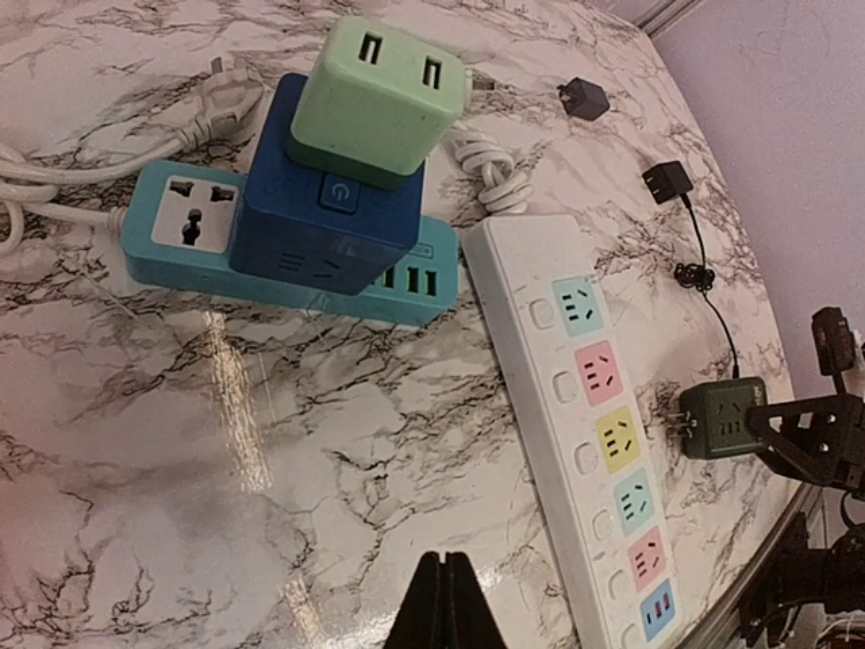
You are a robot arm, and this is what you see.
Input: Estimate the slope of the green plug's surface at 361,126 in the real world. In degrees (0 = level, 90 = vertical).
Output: 89°
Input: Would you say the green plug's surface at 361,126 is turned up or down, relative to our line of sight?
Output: Down
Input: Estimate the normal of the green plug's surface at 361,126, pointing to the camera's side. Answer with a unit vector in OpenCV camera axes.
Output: x=-0.08, y=0.95, z=-0.31
